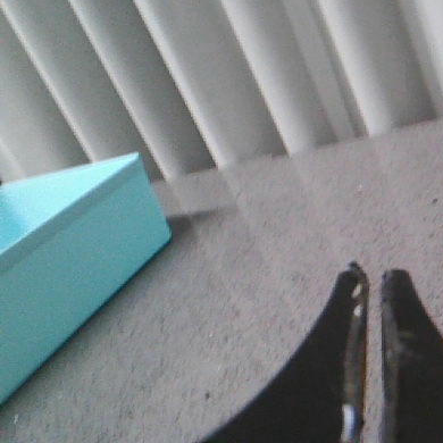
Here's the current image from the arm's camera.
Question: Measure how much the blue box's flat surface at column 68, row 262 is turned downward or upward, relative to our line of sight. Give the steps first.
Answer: Normal (right, down, forward): [0.78, -0.08, -0.62]
Result: Upward by 2°.

